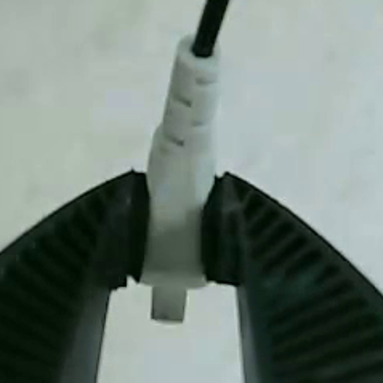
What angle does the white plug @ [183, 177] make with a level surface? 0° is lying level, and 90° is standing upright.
22°
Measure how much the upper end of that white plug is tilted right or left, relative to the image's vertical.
7° right
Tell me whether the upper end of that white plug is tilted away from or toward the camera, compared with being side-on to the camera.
toward the camera
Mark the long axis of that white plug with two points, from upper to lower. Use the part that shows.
[200, 38] and [165, 321]
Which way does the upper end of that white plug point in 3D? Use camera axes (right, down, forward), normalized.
(0.11, -0.82, -0.56)
